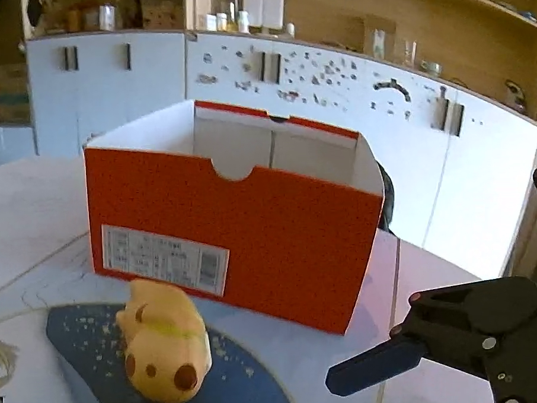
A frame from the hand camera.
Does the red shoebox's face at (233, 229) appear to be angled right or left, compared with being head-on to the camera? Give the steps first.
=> Normal (right, down, forward): [-0.13, 0.30, -0.95]
Result: Left.
